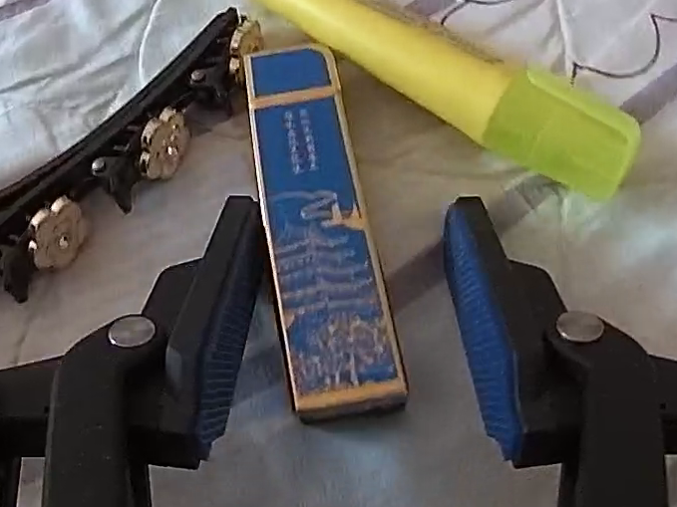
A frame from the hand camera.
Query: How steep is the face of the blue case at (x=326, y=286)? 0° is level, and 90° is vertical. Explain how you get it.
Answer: Normal (right, down, forward): [-0.01, -0.38, -0.92]
Up: [-0.05, -0.36, -0.93]
Result: 3°
